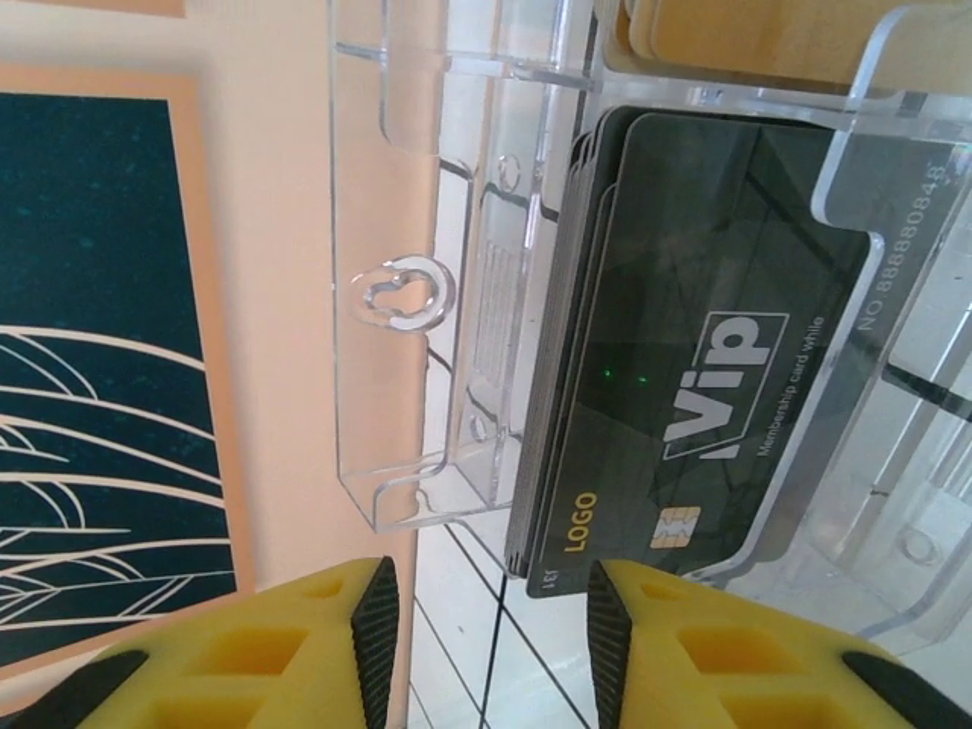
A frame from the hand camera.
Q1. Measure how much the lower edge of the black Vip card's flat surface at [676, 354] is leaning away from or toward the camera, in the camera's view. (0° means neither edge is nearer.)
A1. away by 32°

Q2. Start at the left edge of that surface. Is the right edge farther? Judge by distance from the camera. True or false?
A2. true

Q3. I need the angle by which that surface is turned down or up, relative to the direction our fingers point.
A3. down by 5°

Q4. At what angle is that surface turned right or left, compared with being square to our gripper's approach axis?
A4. right by 8°

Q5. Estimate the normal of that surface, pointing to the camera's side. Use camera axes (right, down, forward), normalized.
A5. [0.13, 0.50, -0.85]

